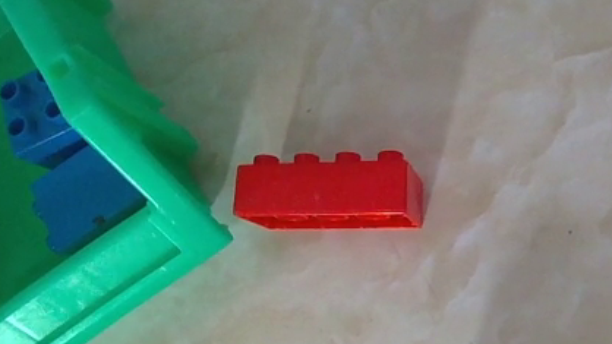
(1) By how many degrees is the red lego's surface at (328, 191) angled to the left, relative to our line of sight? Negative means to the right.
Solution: 18
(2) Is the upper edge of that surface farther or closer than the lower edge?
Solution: Farther
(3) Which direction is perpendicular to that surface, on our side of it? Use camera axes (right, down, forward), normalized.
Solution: (-0.34, -0.28, -0.90)
